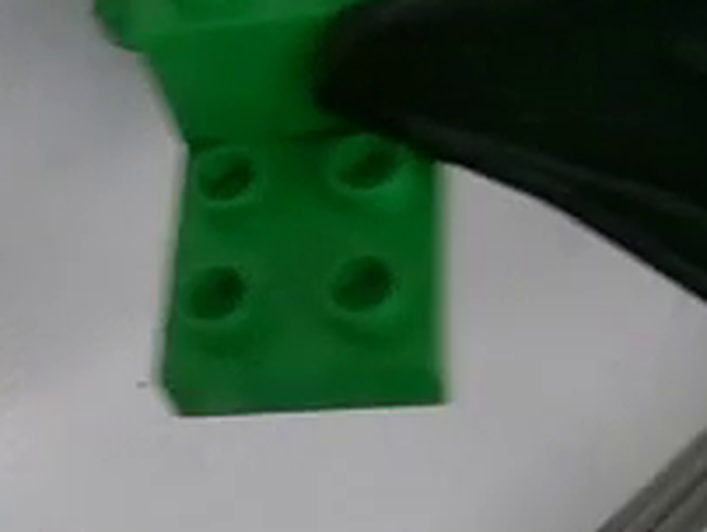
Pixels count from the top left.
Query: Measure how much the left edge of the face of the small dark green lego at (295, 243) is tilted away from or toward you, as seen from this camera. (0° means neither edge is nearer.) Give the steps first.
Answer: Normal (right, down, forward): (-0.11, -0.48, -0.87)
Result: Away from me by 10 degrees
